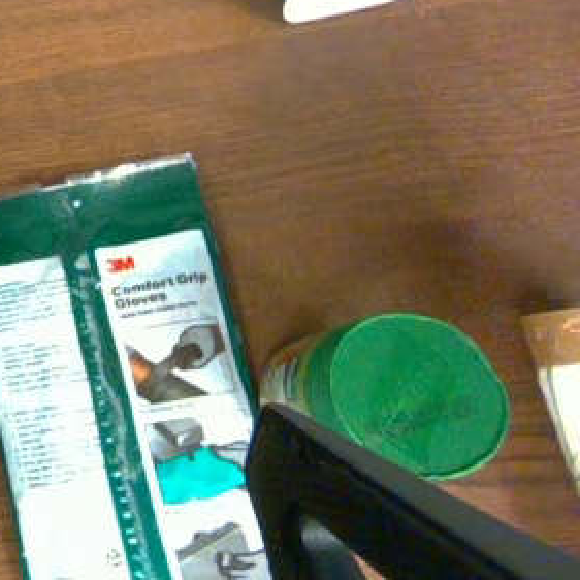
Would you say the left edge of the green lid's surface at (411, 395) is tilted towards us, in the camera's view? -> yes
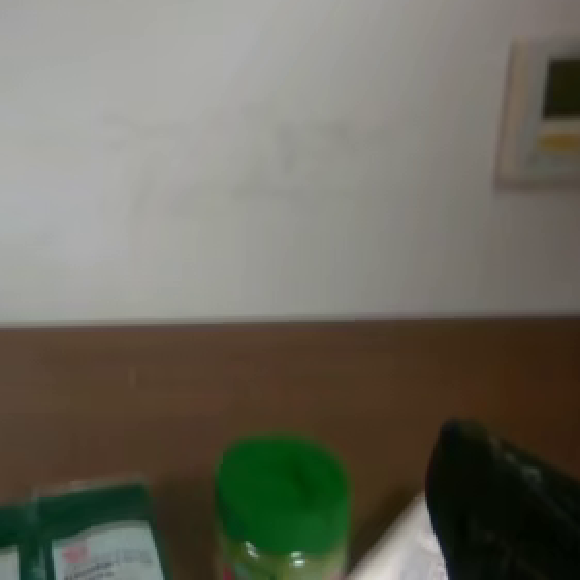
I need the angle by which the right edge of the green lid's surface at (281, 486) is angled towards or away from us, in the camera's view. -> away by 7°
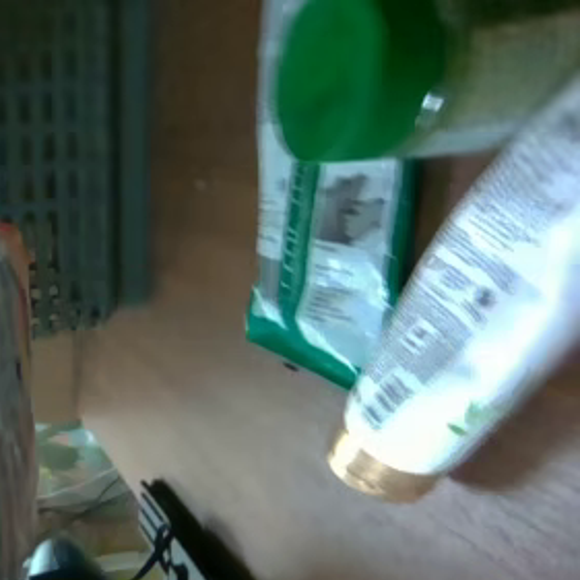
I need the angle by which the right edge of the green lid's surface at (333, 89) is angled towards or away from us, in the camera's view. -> towards by 58°
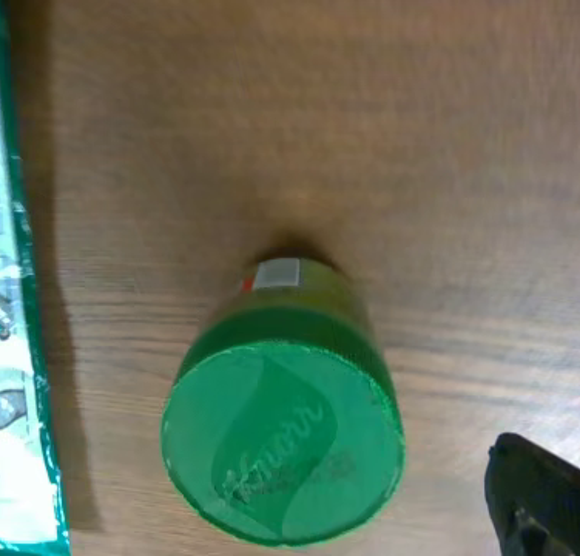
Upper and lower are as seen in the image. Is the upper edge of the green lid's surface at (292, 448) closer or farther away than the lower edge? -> closer
